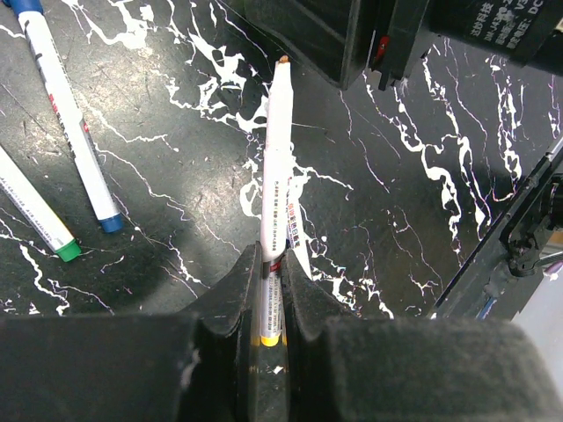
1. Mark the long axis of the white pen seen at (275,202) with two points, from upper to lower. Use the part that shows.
(283,56) and (268,346)
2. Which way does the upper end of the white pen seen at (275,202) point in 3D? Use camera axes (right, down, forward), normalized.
[0.05, -0.88, -0.47]
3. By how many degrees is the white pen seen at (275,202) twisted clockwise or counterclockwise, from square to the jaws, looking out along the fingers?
Clockwise by 3°
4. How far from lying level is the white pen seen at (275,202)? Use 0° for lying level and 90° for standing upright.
19°
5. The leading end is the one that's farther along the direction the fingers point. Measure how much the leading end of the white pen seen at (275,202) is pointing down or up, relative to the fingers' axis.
Up by 68°
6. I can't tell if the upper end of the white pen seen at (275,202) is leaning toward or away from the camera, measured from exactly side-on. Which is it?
Toward the camera
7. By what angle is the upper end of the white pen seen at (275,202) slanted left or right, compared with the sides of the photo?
Right by 3°
